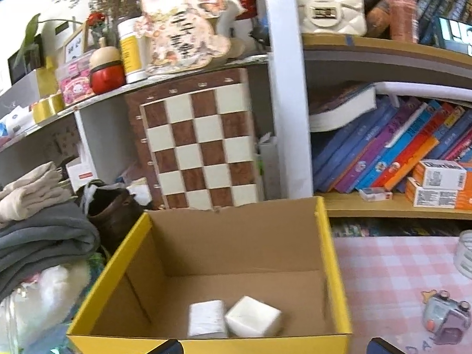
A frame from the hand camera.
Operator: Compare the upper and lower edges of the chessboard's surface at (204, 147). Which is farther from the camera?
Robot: The lower edge
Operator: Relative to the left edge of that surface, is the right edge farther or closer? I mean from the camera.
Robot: Closer
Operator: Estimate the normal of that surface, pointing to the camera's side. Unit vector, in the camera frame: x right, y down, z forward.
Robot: x=-0.15, y=0.35, z=-0.92
